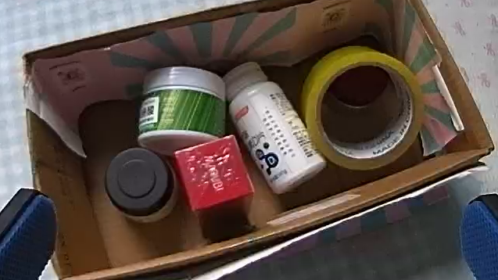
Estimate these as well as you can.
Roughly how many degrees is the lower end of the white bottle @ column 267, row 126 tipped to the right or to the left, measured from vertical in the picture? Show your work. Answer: Ends: lower column 298, row 185; upper column 237, row 66
Result: 27 degrees to the right.
